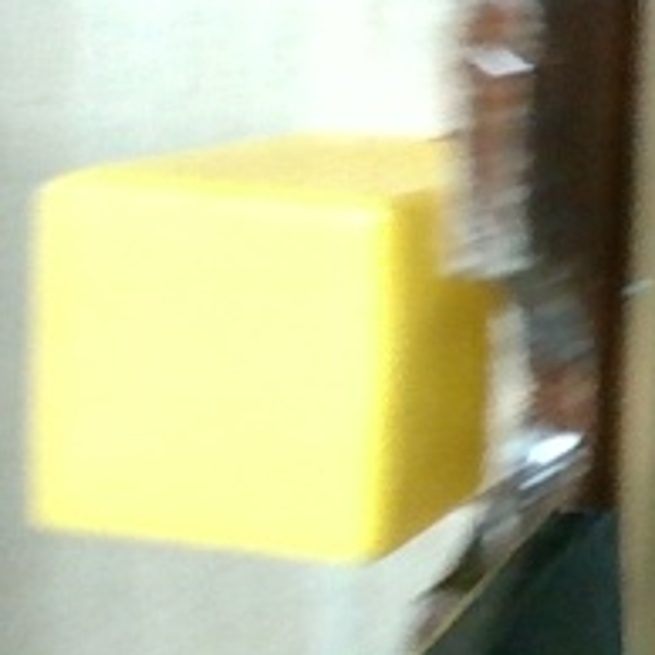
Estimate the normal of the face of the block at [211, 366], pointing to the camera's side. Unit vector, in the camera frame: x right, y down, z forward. (-0.60, 0.22, -0.77)
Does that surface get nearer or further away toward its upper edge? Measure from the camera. Nearer.
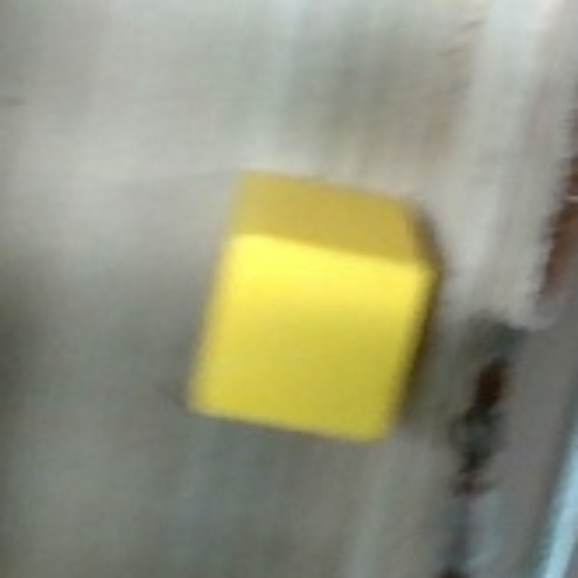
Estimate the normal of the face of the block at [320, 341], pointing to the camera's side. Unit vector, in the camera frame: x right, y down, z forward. (0.02, 0.39, -0.92)
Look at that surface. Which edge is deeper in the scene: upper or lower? Lower.
